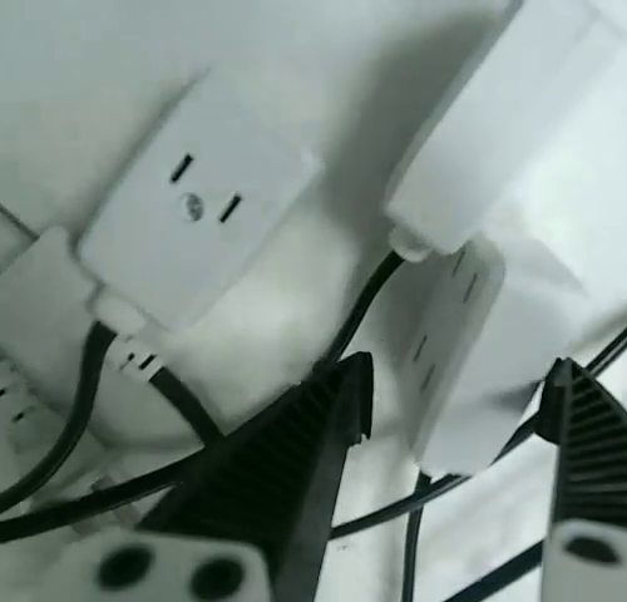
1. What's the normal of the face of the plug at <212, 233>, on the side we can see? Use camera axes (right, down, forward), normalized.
[-0.20, 0.22, -0.95]
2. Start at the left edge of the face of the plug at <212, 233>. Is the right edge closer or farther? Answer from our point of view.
Closer.
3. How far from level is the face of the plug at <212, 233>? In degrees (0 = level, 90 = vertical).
5°.
